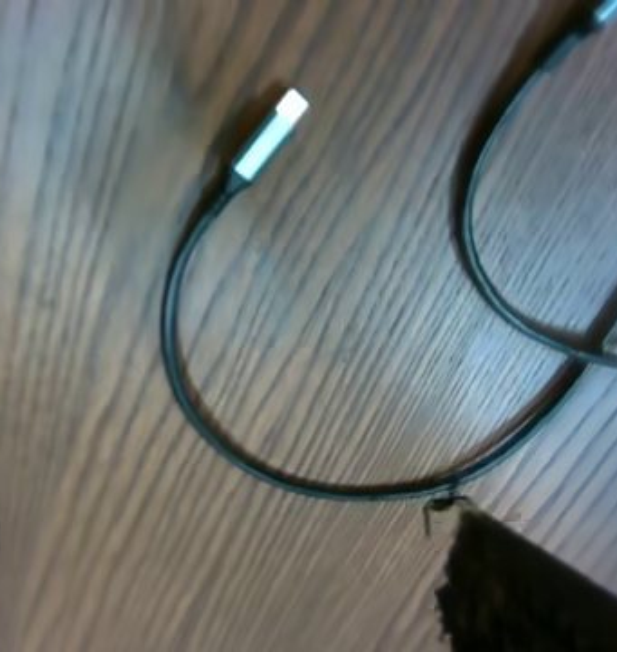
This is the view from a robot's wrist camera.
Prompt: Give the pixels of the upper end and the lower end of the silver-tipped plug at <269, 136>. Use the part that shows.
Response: <301, 96> and <239, 175>

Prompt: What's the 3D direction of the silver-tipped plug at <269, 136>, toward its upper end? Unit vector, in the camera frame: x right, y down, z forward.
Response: (0.65, -0.71, -0.26)

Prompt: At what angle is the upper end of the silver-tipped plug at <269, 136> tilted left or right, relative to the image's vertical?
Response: right by 38°

